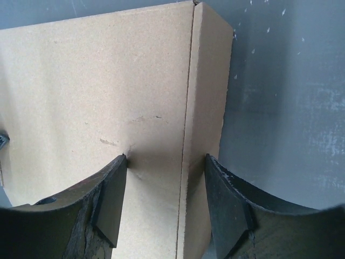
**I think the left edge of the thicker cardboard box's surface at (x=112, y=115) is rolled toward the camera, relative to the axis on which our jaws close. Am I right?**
No

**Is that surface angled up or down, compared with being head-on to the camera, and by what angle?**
Down by 11 degrees

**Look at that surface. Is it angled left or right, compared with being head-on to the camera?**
Left

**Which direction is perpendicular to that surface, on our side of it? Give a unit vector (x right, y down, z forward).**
(-0.51, 0.18, -0.84)

